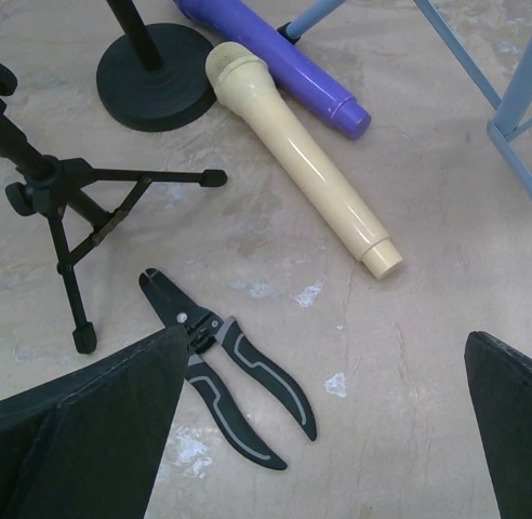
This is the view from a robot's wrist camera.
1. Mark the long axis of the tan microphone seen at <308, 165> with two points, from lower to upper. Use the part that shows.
<392, 270> and <214, 47>
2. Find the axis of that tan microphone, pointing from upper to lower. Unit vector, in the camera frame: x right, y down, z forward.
(0.56, 0.77, -0.31)
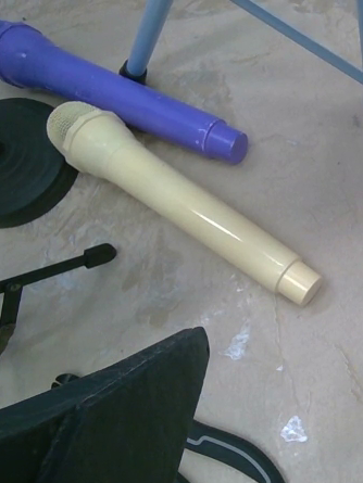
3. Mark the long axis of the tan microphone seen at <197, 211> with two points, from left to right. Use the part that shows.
<53, 110> and <315, 293>
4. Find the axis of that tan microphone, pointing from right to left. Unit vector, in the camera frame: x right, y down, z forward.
(-0.70, -0.54, 0.46)
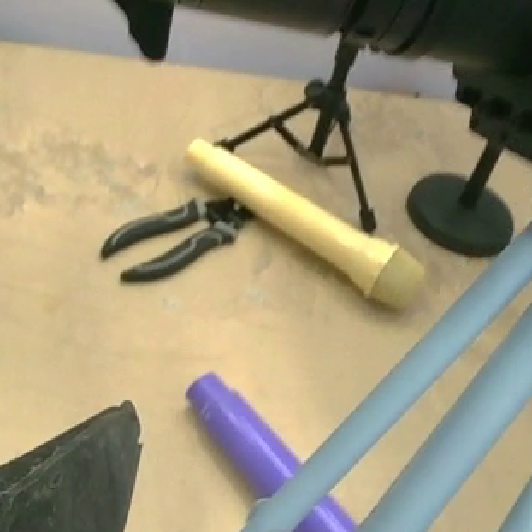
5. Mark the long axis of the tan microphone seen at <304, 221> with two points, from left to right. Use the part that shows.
<188, 148> and <417, 292>
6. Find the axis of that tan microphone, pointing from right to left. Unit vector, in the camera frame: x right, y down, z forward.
(-0.76, -0.51, 0.40)
